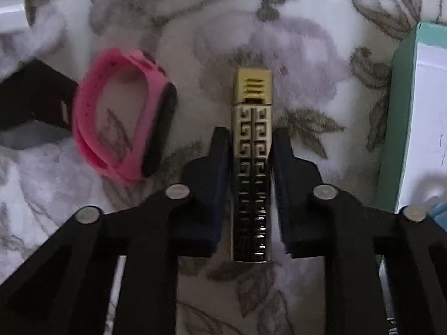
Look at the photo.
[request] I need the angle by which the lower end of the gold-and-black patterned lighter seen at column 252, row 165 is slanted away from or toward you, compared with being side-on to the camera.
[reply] away from me by 1°
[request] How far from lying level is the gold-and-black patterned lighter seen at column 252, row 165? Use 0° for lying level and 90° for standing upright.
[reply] 4°
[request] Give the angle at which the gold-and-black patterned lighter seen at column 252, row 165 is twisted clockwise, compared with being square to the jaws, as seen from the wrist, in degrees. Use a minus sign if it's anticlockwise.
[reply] 1
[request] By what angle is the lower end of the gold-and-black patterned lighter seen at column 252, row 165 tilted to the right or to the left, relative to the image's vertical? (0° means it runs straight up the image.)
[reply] 0°
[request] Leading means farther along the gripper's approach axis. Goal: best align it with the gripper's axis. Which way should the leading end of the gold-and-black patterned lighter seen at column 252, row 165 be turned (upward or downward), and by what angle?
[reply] turn it downward by 55°
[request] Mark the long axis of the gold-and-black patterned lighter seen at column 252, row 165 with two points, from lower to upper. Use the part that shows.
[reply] column 251, row 261 and column 252, row 68
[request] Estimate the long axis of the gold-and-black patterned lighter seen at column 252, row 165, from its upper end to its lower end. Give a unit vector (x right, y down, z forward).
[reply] x=-0.02, y=1.00, z=0.02
